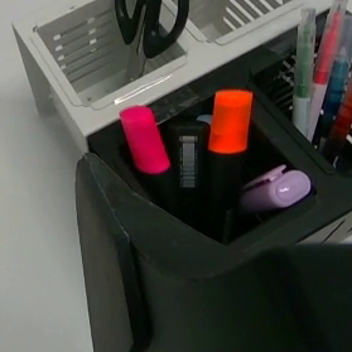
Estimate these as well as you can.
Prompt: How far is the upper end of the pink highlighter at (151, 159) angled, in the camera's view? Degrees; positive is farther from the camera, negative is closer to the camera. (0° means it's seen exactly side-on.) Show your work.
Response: Ends: upper (132, 106); lower (171, 214)
Axis, lower to upper (right, down, forward): x=-0.27, y=-0.85, z=-0.45
Result: -25

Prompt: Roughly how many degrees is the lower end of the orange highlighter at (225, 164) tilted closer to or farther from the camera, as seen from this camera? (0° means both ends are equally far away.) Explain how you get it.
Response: Ends: lower (214, 240); upper (236, 89)
Axis, upper to lower (right, down, forward): x=-0.12, y=0.90, z=0.42
Result: Farther by 23 degrees.

